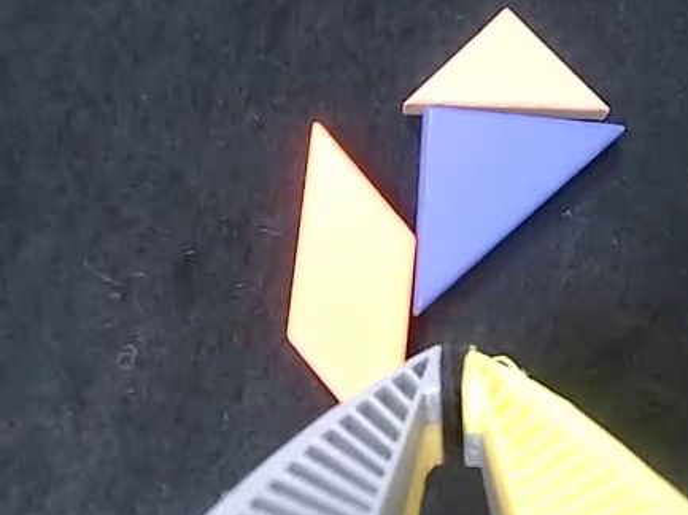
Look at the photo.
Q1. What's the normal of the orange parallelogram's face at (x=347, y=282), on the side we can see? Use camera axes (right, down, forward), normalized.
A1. (-0.26, -0.05, -0.96)

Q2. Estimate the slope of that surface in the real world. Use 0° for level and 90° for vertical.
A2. 13°.

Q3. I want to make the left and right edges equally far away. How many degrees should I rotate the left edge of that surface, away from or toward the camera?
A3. Turn it 15° toward the camera.

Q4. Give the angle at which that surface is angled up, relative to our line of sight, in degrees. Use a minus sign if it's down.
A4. 1

